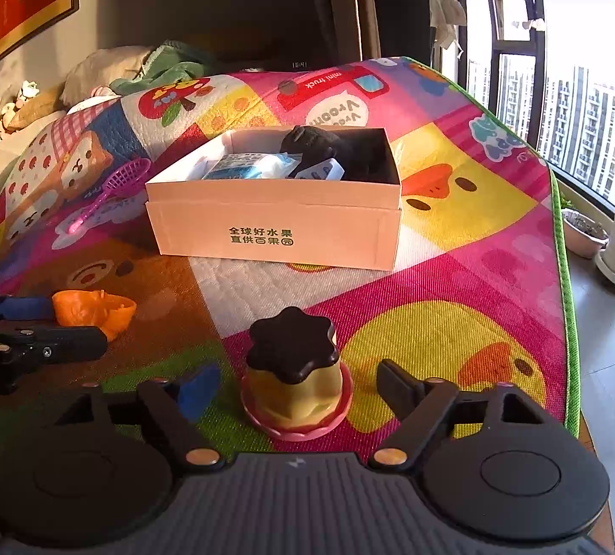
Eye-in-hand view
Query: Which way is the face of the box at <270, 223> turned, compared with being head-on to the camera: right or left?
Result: left
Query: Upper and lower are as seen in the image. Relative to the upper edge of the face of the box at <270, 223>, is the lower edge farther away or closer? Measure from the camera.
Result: farther away
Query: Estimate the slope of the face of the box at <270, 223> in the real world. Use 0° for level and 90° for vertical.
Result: 89 degrees
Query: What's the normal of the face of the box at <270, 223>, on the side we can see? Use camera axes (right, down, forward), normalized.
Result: (-0.15, 0.59, -0.79)
